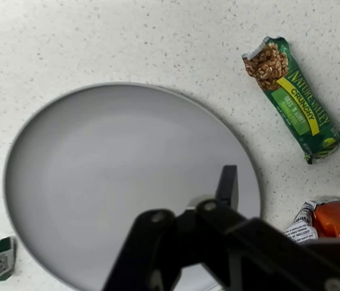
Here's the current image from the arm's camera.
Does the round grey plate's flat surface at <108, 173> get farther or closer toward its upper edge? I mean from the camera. Closer
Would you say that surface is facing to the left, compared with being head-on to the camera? Yep
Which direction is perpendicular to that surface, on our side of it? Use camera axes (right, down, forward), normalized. [-0.23, 0.31, -0.92]
